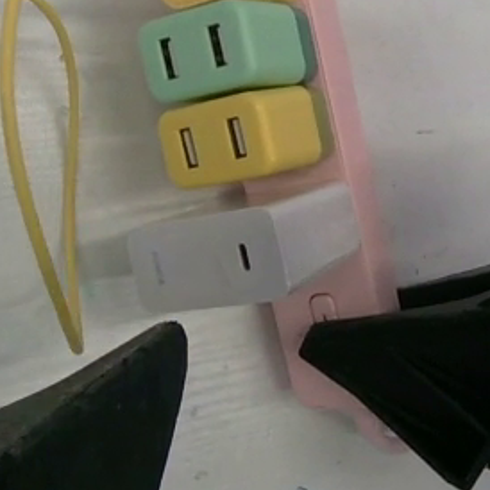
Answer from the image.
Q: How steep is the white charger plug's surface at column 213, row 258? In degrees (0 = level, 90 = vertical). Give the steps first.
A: Normal (right, down, forward): x=-0.52, y=0.17, z=-0.83
Up: x=0.39, y=0.02, z=-0.92
Result: 55°.
